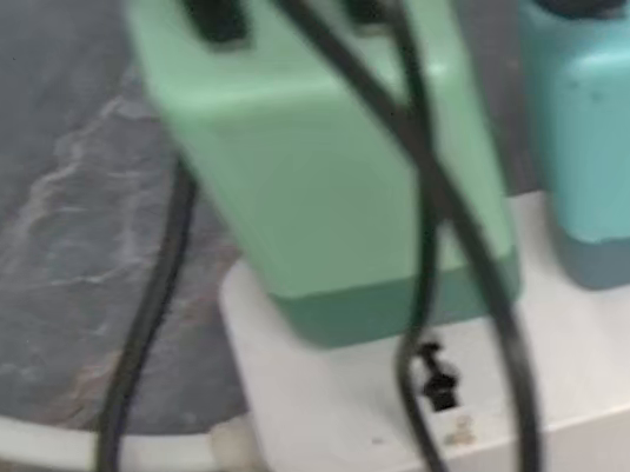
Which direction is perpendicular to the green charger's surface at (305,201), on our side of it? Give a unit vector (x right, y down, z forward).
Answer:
[0.04, 0.66, -0.75]
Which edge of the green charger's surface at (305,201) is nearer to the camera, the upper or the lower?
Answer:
The upper edge.
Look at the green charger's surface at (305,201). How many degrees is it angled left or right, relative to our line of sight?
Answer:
3° right.
